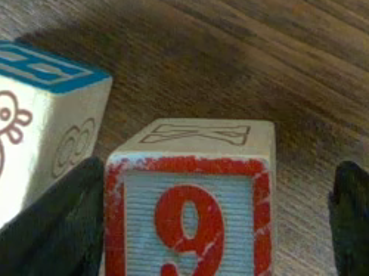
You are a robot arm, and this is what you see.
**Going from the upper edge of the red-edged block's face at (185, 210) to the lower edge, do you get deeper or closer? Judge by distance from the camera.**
Deeper

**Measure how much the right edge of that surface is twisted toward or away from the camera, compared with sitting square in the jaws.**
5 degrees toward the camera

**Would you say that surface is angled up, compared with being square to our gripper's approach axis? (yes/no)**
Yes

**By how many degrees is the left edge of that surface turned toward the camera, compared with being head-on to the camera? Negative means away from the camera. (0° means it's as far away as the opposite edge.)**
-9

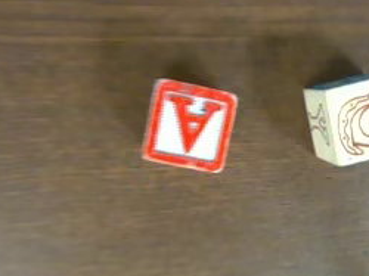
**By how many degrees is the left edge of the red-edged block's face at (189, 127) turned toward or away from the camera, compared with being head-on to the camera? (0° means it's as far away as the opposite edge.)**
3 degrees toward the camera

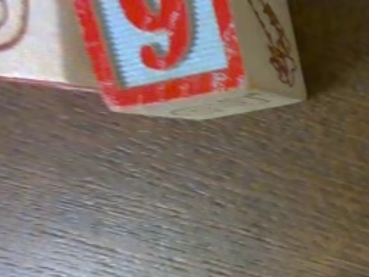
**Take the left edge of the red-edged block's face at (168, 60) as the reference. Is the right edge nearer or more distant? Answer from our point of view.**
Nearer

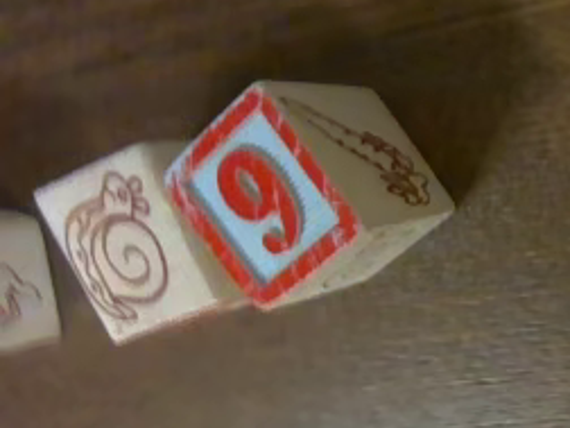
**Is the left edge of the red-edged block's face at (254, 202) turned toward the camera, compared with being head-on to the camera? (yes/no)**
No

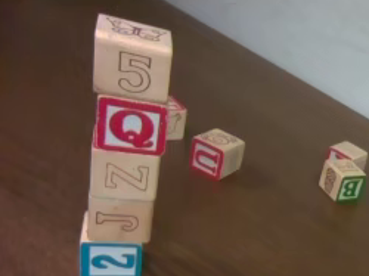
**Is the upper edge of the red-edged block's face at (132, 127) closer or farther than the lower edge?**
Closer

